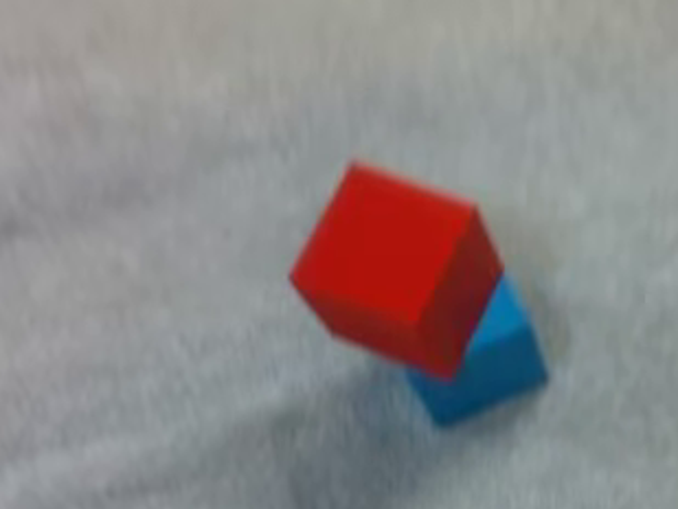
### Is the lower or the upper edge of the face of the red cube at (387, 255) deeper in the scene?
Upper

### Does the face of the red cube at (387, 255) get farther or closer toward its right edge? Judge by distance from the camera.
Closer

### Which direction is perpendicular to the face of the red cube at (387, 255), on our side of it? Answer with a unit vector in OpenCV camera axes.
x=-0.22, y=-0.44, z=-0.87

